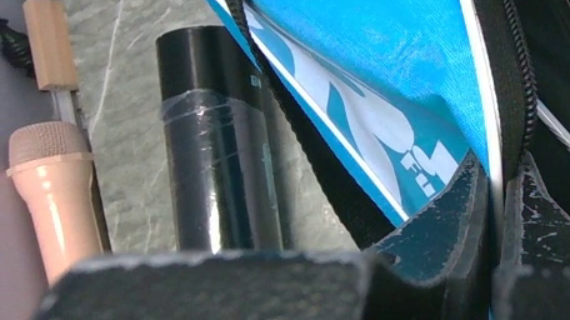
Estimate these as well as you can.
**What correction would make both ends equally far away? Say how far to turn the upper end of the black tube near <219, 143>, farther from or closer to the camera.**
turn it closer to the camera by 9 degrees

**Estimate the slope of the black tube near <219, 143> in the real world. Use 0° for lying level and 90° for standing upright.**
1 degree

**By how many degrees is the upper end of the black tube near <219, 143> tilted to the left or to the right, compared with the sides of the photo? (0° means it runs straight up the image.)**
to the left by 8 degrees

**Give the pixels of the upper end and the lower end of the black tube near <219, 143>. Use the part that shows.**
<204, 26> and <235, 260>

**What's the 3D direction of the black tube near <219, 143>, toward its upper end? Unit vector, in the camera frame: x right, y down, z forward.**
x=-0.16, y=-0.98, z=0.11

